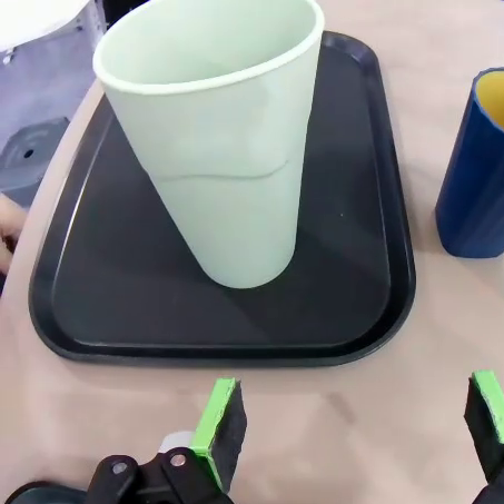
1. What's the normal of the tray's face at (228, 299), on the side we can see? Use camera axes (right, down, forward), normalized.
[-0.13, -0.50, -0.85]
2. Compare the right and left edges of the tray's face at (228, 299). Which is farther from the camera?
Left
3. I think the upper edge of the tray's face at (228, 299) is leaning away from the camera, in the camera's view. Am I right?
Yes
